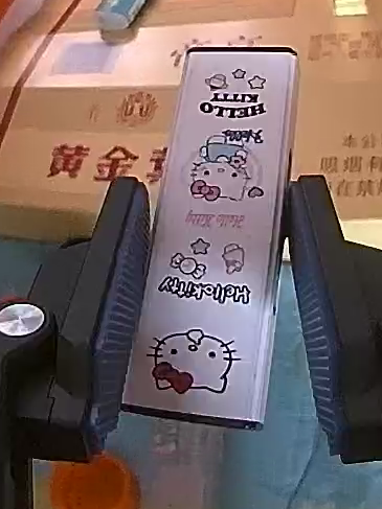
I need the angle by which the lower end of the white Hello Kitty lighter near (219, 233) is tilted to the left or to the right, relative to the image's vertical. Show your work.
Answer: Ends: lower (194, 421); upper (242, 42)
Result: left by 7°
